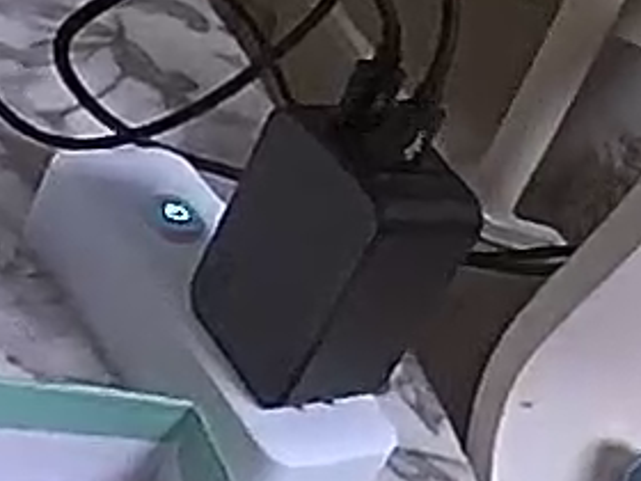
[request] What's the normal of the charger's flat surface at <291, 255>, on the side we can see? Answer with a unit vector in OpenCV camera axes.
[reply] (-0.70, 0.08, -0.71)
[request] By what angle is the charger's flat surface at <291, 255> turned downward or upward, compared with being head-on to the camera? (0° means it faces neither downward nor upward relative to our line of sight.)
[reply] down by 8°
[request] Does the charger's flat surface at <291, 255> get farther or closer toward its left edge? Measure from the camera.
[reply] farther
